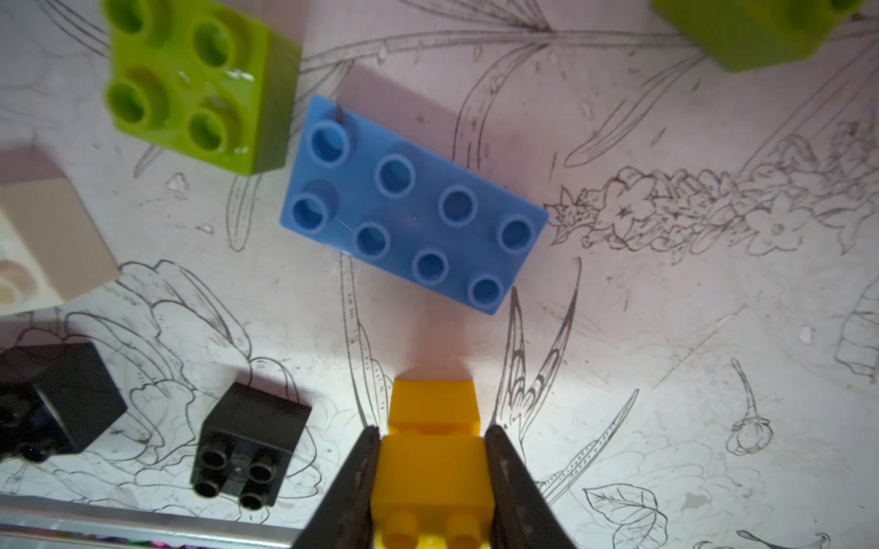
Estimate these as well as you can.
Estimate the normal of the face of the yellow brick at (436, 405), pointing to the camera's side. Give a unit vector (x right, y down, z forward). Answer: (0.02, -0.96, -0.29)
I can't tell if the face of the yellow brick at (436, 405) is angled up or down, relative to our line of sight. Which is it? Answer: Up
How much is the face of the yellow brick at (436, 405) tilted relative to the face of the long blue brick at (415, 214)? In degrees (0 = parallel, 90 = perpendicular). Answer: 83°
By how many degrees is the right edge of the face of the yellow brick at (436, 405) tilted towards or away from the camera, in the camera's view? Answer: Away from the camera by 2°
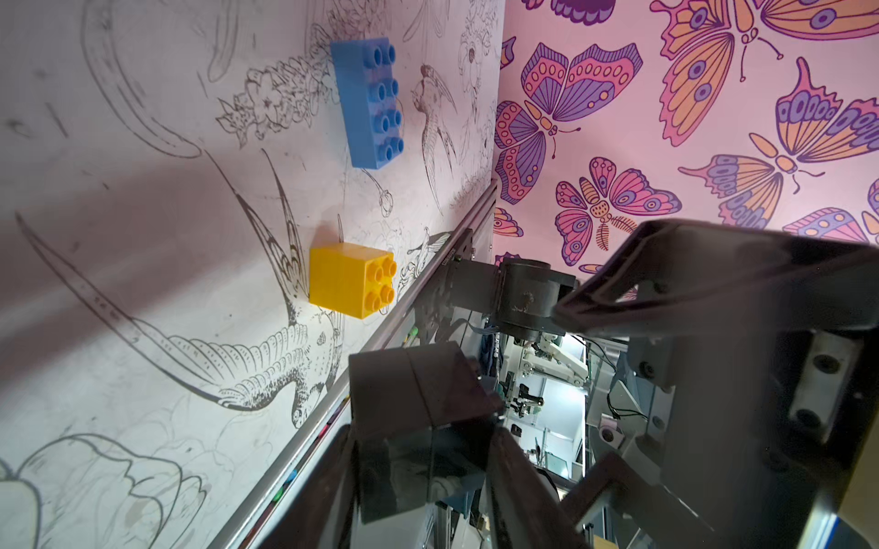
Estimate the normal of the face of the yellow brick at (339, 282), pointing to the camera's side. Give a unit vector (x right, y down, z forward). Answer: (-0.34, 0.18, -0.92)
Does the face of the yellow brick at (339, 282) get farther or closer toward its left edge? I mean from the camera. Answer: Farther
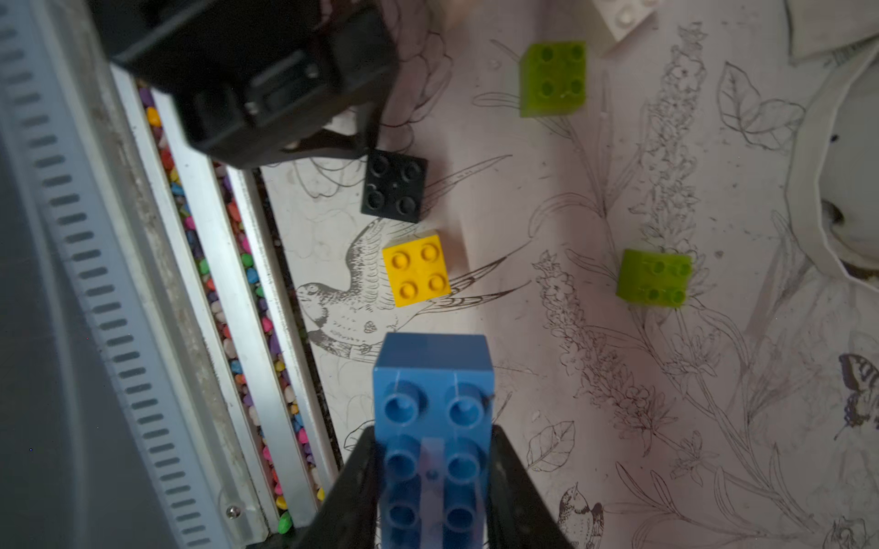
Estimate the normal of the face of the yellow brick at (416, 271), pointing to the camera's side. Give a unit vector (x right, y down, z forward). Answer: (0.05, 0.17, -0.98)
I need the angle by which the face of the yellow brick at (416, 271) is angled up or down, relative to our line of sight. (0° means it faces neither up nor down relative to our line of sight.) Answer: Down by 10°
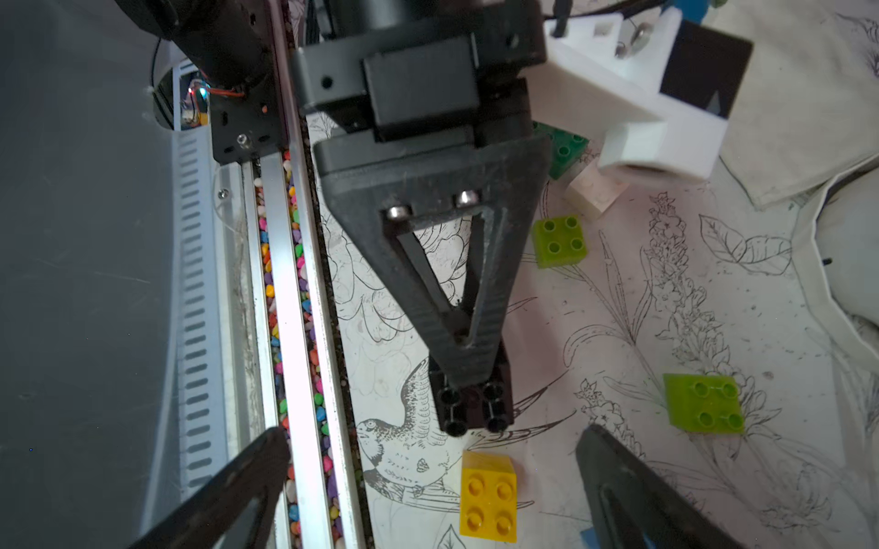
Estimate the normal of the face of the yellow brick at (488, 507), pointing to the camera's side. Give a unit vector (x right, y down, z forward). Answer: (-0.07, -0.30, -0.95)
